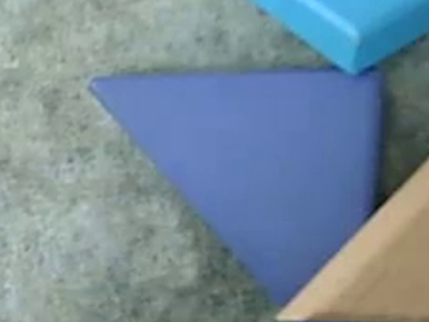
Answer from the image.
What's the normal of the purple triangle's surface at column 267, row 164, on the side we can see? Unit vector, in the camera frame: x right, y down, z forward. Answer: (-0.11, -0.20, -0.97)
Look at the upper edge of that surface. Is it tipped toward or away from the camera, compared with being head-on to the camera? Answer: Away
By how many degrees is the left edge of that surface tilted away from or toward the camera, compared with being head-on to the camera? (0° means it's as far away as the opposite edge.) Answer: Away by 3°
